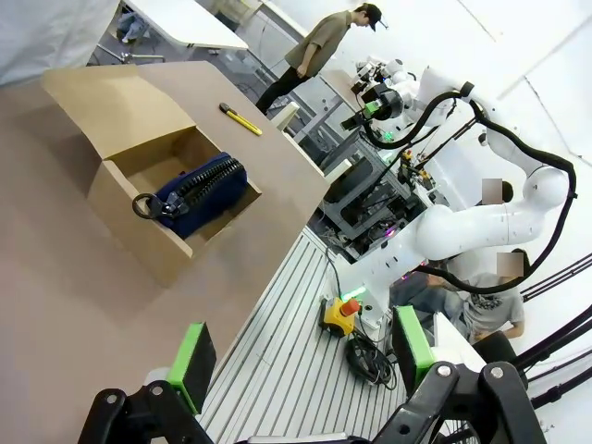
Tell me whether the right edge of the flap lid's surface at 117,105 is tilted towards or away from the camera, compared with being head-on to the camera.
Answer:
Away.
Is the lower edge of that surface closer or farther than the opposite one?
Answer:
Closer.
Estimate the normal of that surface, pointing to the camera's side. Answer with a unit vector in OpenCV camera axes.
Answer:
(0.63, -0.60, -0.49)
